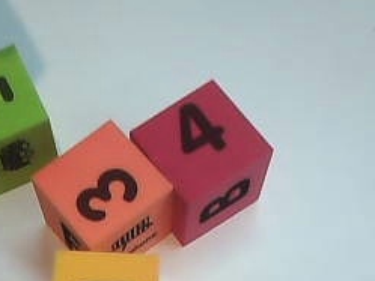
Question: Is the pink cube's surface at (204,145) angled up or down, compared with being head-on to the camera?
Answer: up

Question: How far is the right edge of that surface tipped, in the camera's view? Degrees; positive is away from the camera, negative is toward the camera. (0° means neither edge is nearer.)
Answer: 3

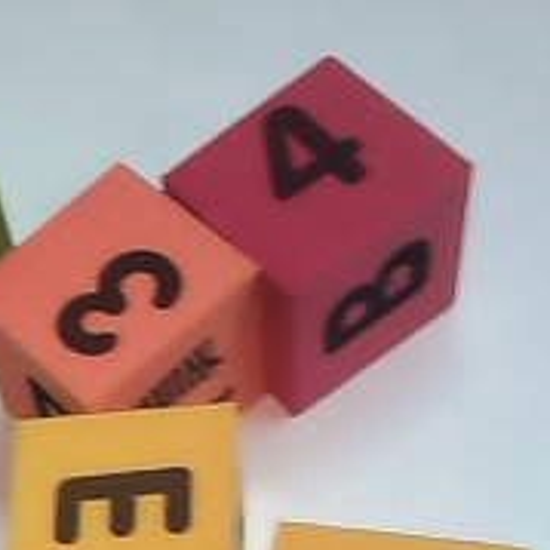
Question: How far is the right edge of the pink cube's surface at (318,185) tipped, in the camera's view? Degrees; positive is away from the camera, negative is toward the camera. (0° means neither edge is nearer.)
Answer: -4

